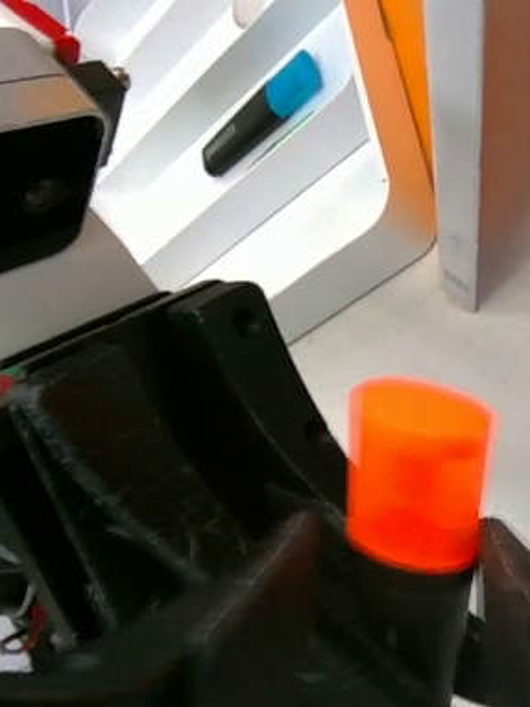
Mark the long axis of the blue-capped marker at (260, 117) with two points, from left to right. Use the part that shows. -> (204, 168) and (319, 64)
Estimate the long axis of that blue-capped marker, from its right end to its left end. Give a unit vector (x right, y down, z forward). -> x=-0.65, y=0.43, z=0.63
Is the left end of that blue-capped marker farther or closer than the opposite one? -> farther
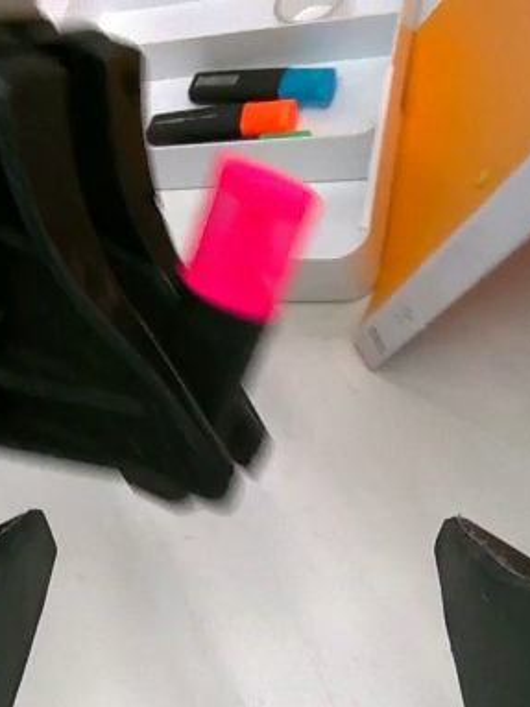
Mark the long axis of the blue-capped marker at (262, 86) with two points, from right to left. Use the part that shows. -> (337, 85) and (188, 87)
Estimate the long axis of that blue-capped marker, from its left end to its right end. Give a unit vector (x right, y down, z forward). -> x=0.89, y=0.14, z=-0.43
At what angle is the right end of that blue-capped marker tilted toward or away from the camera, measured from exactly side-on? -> toward the camera by 27°
